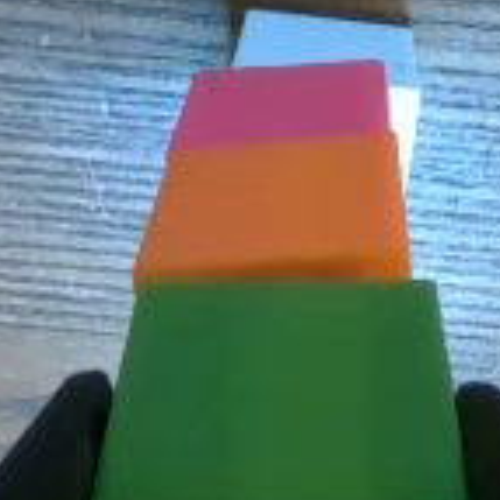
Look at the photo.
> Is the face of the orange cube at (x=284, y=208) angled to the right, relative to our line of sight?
no
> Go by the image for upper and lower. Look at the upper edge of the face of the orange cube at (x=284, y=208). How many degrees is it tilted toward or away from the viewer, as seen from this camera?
60° away
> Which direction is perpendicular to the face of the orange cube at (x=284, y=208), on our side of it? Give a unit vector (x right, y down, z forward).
x=-0.09, y=-0.85, z=-0.52
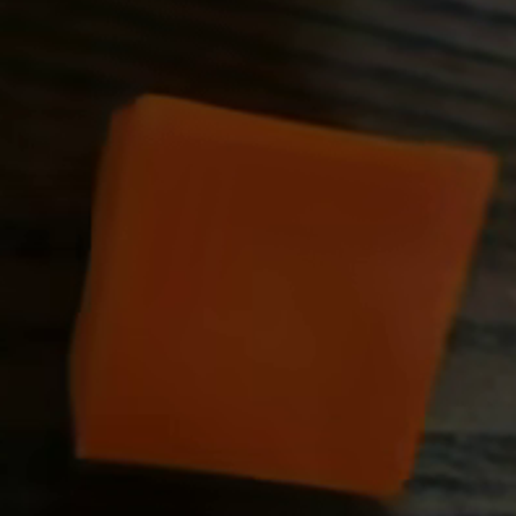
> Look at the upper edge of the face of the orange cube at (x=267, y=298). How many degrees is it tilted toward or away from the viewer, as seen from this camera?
11° toward
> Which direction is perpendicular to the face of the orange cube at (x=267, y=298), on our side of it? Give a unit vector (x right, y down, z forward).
x=0.23, y=0.13, z=-0.97
